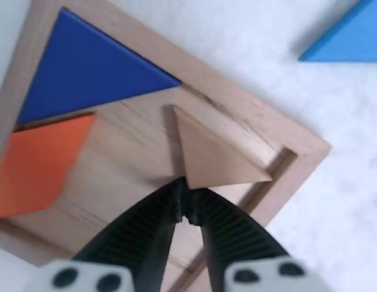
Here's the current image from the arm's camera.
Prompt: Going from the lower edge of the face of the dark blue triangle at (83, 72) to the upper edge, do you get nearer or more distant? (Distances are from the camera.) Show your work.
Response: Normal (right, down, forward): (-0.07, 0.38, -0.92)
Result: Nearer

